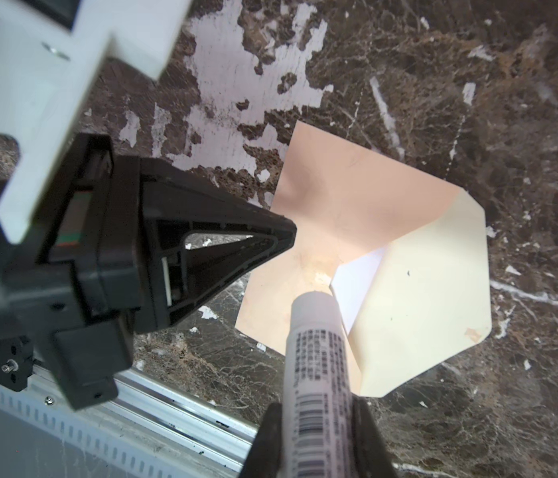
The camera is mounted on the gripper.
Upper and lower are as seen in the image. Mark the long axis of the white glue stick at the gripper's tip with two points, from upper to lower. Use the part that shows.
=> x=316, y=291 and x=316, y=477
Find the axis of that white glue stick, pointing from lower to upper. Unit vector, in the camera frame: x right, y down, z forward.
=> (0.11, -0.57, 0.82)
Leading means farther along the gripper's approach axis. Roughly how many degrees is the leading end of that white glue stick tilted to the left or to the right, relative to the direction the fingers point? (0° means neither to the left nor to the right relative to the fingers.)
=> 1° right
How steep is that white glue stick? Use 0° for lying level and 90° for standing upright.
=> 69°
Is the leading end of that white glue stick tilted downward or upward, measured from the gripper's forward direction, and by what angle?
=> 8° up
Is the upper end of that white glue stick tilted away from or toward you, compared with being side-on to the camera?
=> away
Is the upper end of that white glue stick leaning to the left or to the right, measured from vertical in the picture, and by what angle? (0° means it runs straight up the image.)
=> 0°
